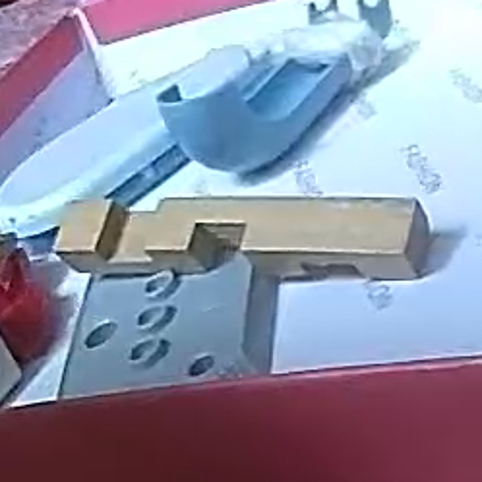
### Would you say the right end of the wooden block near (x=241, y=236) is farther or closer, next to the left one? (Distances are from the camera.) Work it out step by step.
Ends: right (x=428, y=240); left (x=56, y=240)
Axis, left to right (right, down, forward): (0.86, 0.03, -0.51)
Result: Closer

